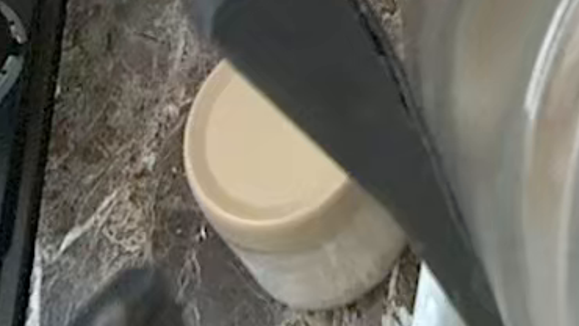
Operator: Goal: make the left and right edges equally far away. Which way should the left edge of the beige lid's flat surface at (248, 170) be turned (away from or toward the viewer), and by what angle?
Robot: Turn it toward the viewer by 20 degrees.
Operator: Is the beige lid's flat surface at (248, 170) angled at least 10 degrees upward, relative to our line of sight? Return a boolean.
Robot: True
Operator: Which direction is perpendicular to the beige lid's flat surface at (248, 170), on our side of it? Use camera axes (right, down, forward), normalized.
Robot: (-0.28, -0.35, -0.89)
